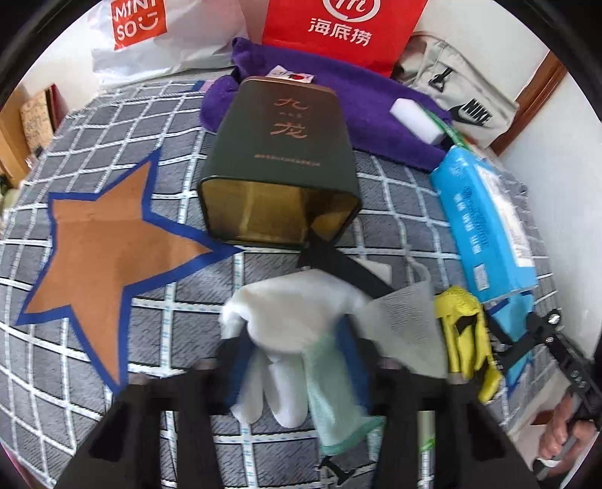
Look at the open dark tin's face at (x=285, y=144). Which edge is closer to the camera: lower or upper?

the lower edge

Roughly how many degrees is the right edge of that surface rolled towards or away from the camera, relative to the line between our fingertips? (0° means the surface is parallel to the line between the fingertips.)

11° away from the camera

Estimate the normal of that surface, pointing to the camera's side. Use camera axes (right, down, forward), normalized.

(0.21, -0.44, -0.87)

